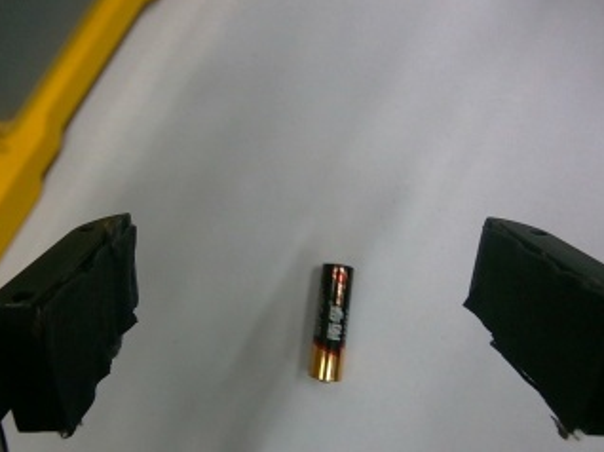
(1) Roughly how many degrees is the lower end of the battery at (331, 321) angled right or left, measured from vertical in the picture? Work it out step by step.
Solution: Ends: lower (324, 381); upper (338, 264)
Result: Left by 7°
